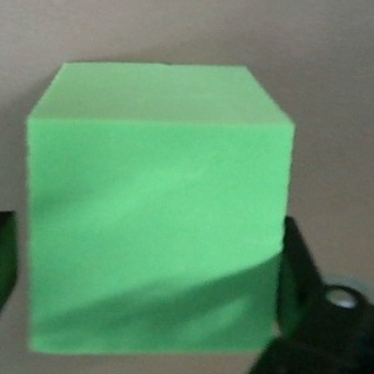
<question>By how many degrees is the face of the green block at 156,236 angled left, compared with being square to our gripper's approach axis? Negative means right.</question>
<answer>-4</answer>
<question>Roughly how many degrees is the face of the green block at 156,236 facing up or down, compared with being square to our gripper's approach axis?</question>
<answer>4° down.</answer>
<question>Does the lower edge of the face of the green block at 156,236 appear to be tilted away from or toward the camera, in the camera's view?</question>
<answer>Away.</answer>
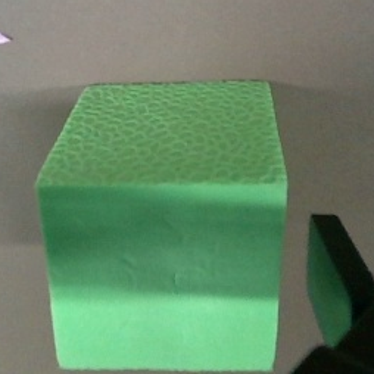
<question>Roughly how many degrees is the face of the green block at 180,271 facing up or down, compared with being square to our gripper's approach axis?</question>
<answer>12° down.</answer>
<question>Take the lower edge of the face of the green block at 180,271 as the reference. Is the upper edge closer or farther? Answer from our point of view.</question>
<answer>Closer.</answer>
